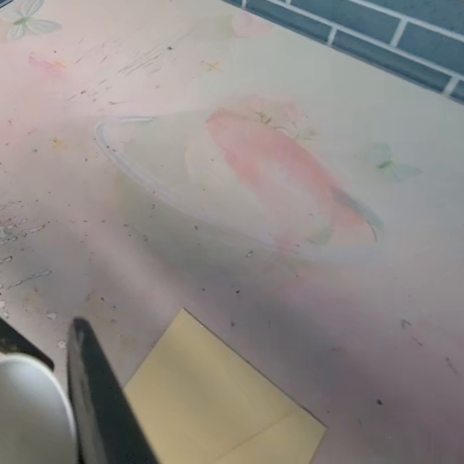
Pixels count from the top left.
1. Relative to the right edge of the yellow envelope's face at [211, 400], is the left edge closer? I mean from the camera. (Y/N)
Y
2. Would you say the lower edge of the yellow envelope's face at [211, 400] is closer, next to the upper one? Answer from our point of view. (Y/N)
Y
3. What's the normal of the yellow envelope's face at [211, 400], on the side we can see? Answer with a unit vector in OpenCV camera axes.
(0.17, -0.51, -0.85)
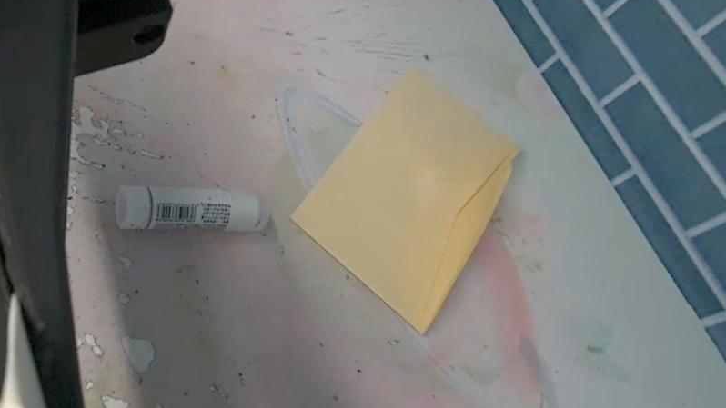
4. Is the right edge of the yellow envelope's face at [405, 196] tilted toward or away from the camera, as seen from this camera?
Away
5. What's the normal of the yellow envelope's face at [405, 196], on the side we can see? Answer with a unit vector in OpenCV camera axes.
(0.56, -0.51, -0.66)
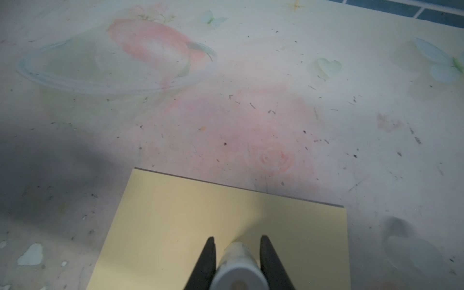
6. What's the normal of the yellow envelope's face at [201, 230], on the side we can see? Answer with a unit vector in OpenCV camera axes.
(-0.01, -0.41, -0.91)
